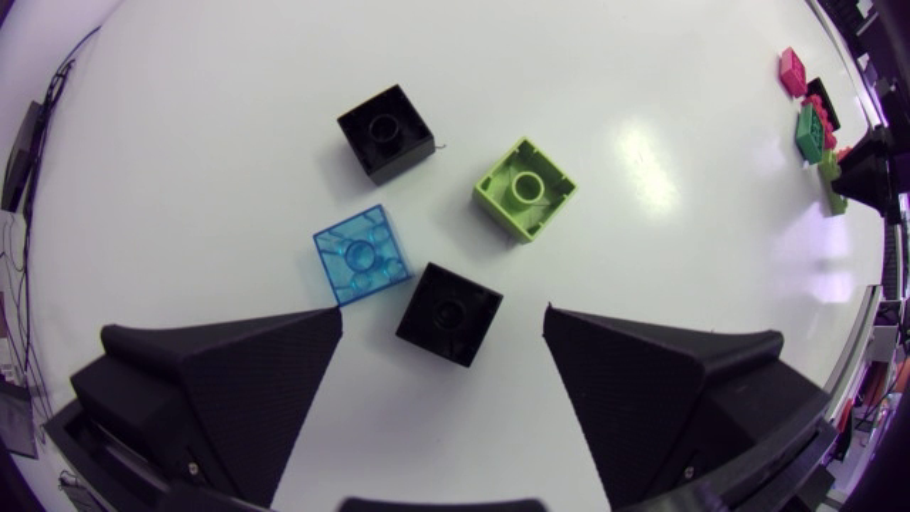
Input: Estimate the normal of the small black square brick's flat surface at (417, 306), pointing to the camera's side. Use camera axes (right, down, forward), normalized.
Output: [0.05, -0.16, -0.99]
